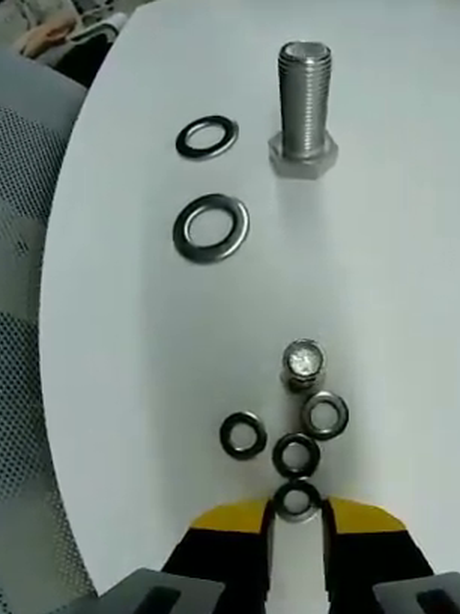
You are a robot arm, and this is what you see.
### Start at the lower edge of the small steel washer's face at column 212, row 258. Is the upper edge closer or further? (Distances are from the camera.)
Further.

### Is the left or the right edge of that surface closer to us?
Right.

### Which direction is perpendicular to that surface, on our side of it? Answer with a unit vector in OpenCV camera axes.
[-0.18, -0.25, -0.95]

